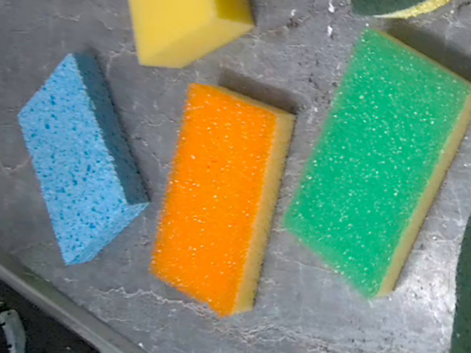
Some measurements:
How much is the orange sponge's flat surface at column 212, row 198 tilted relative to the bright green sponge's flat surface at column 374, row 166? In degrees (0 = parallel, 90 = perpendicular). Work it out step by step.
Normal (right, down, forward): x=-0.73, y=0.06, z=-0.68
Other normal: x=-0.72, y=0.07, z=-0.69
Result: 1 degree
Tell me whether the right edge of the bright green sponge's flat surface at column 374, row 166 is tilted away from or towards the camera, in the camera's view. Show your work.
Normal (right, down, forward): x=-0.72, y=0.07, z=-0.69
Result: towards
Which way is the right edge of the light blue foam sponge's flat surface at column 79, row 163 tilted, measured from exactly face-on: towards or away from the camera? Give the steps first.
Normal (right, down, forward): x=-0.74, y=0.06, z=-0.67
Result: towards
